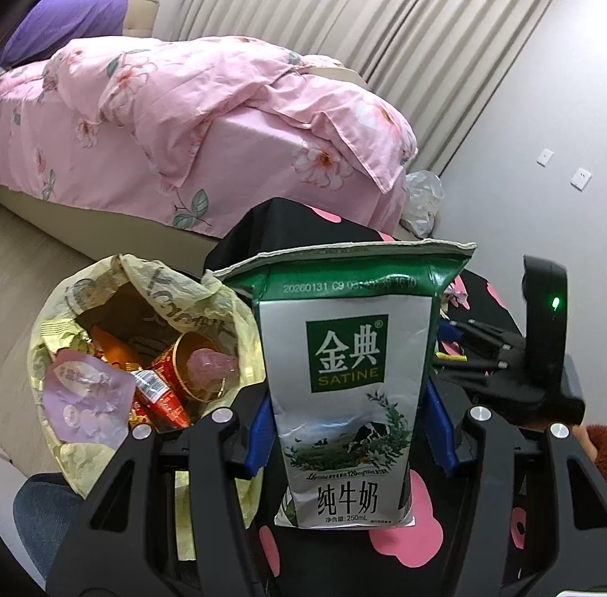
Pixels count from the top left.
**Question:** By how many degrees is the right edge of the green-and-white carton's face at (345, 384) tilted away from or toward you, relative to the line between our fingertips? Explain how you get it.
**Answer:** Normal (right, down, forward): (-0.10, 0.23, -0.97)
Line between the fingertips: (0.99, 0.01, -0.14)
Result: 2 deg away from me

